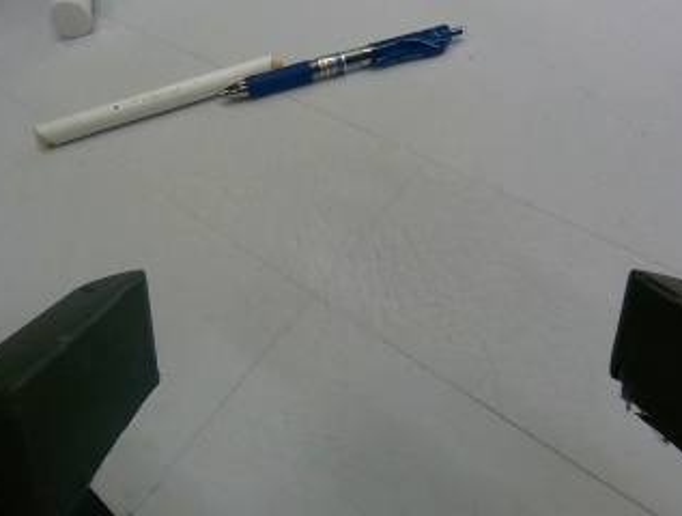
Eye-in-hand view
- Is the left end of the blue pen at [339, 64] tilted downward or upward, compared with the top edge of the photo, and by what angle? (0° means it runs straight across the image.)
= 14 degrees downward
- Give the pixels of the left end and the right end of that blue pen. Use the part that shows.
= [222, 94] and [462, 34]
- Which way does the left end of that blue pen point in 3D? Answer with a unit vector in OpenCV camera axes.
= [-0.96, 0.27, -0.07]
